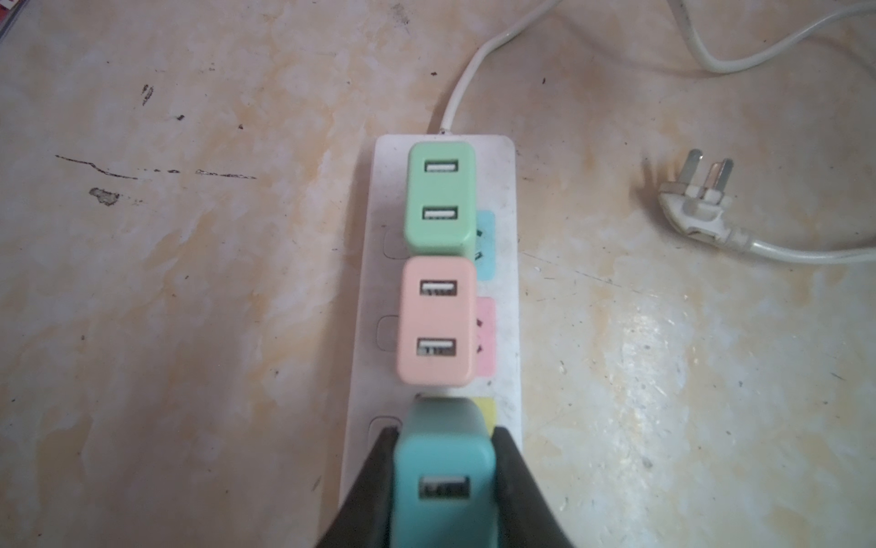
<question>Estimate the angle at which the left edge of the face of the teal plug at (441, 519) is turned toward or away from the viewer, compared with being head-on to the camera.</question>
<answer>0°.</answer>
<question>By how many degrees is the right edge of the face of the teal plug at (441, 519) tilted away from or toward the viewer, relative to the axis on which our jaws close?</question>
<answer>0°.</answer>
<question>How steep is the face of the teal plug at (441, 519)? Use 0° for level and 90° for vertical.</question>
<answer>8°.</answer>
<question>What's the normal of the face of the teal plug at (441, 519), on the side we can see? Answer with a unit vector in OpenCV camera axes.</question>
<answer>[-0.01, -0.11, -0.99]</answer>
